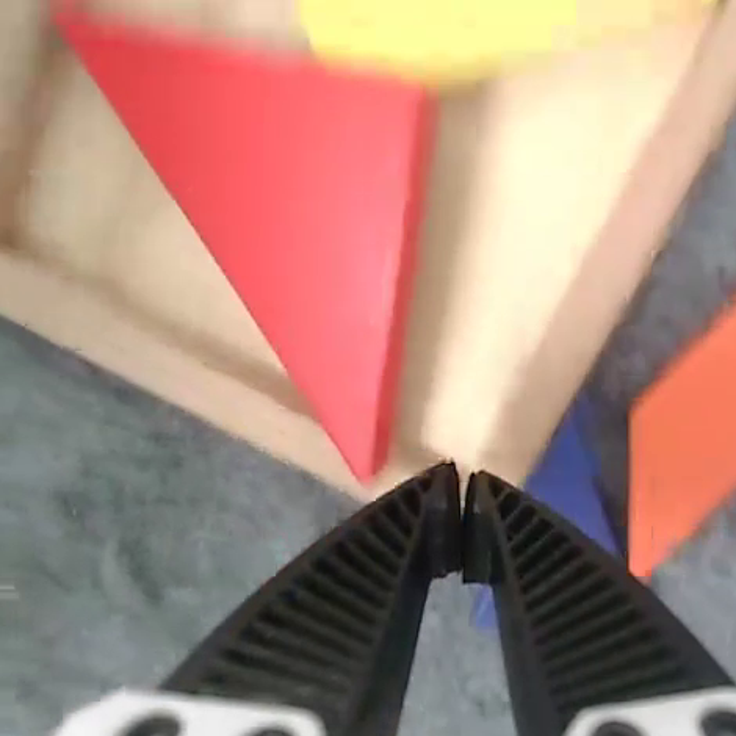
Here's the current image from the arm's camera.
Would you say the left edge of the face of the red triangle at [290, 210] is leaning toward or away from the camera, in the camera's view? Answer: Away
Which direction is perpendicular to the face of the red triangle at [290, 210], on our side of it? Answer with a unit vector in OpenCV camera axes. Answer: [-0.29, 0.17, -0.94]
